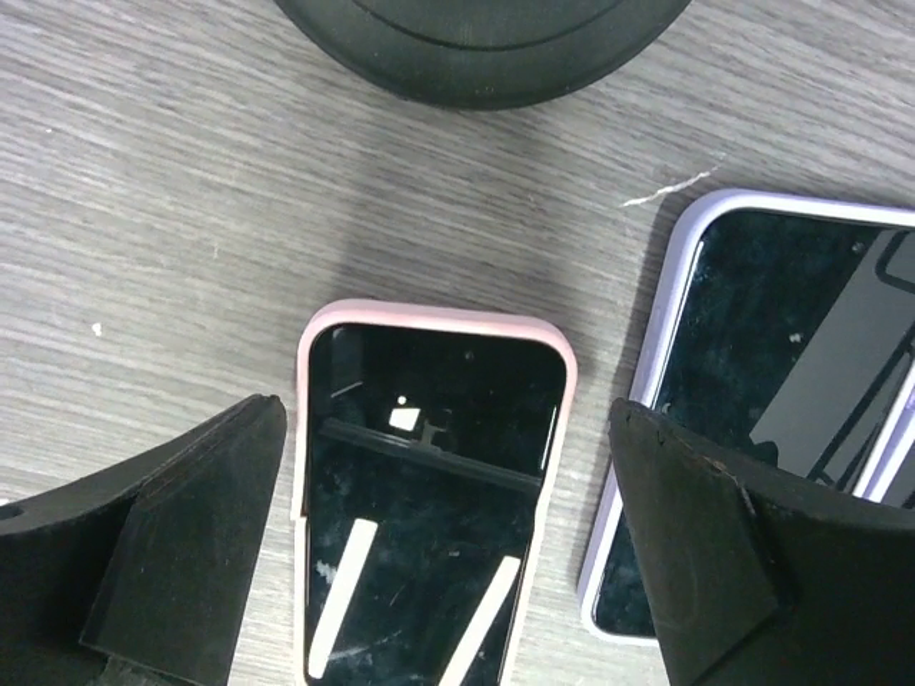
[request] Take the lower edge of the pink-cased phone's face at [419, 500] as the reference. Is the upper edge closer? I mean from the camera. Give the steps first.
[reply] Normal (right, down, forward): (0.03, 0.38, -0.92)
Result: Yes
